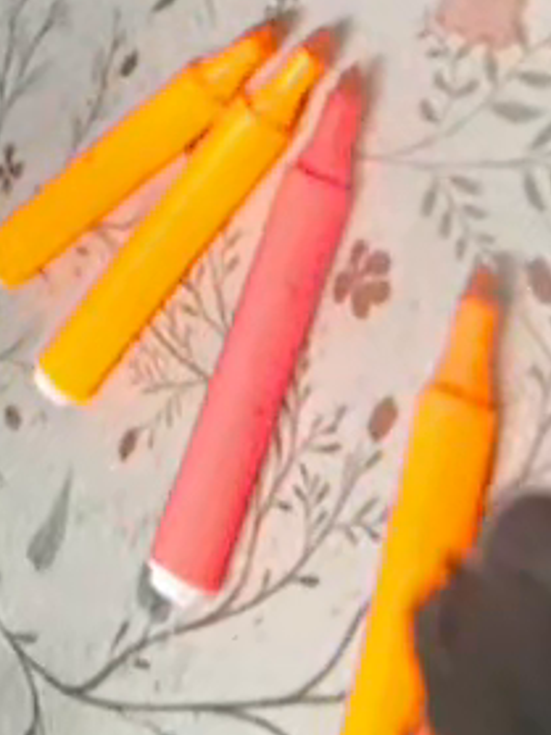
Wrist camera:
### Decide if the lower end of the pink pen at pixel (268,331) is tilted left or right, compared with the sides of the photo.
left

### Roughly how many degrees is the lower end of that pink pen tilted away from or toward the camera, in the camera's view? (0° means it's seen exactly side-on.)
6° away

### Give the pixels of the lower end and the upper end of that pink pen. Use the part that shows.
(174,606) and (356,70)

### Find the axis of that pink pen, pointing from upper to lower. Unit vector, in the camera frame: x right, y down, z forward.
[-0.39, 0.91, 0.11]

